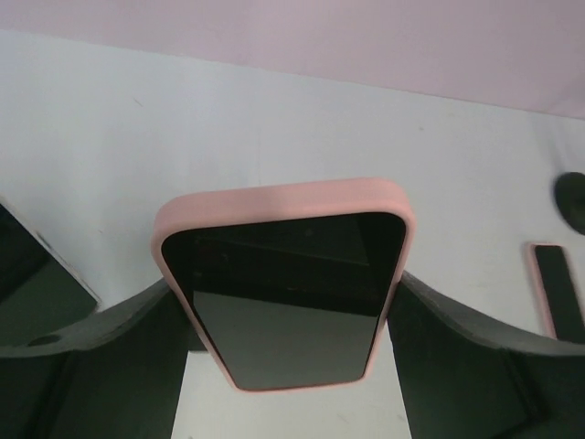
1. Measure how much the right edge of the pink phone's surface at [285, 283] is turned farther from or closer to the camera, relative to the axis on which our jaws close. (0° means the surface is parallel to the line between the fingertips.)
Farther by 4 degrees
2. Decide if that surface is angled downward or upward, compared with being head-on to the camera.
Down
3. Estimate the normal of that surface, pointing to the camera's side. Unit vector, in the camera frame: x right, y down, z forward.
[0.06, 0.72, -0.69]
